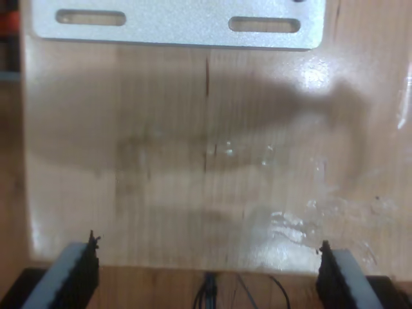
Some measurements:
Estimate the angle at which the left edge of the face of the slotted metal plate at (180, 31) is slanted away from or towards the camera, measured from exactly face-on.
5 deg away
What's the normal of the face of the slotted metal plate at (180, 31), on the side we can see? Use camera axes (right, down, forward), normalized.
(-0.03, 0.26, -0.97)
